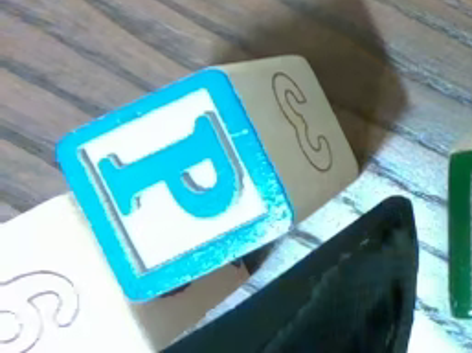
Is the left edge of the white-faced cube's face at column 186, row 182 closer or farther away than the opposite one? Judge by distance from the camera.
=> farther away
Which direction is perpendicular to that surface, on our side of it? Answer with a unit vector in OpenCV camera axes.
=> x=-0.47, y=0.23, z=-0.85
